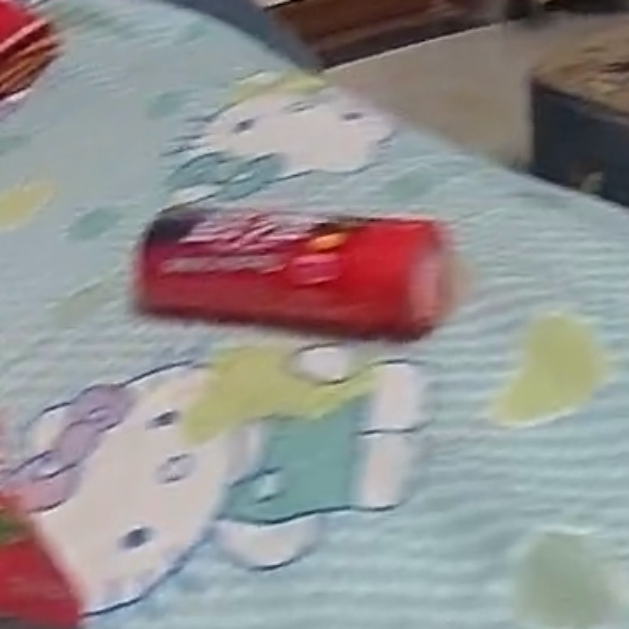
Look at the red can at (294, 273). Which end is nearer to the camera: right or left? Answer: Right
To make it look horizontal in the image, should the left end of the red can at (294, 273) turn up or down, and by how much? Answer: Turn it 4° down
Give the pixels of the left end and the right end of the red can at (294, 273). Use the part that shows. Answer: (136, 263) and (453, 286)
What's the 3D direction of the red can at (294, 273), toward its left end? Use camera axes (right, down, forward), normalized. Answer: [-0.94, -0.09, 0.34]
